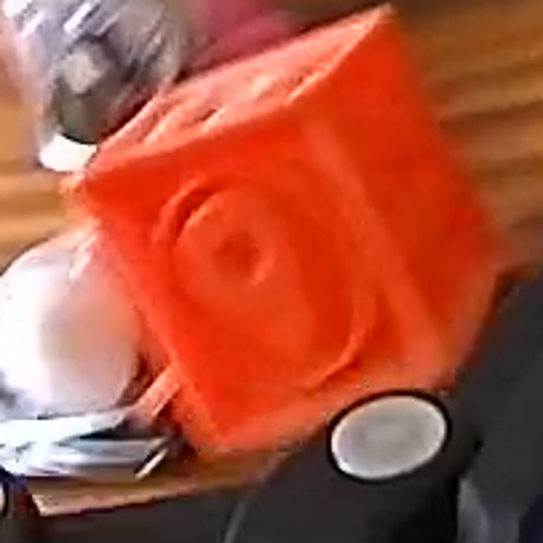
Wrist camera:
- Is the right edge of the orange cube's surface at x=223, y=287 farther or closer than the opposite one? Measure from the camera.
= Closer
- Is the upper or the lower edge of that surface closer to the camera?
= The upper edge
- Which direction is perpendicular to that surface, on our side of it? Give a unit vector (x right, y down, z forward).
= [-0.30, 0.35, -0.89]
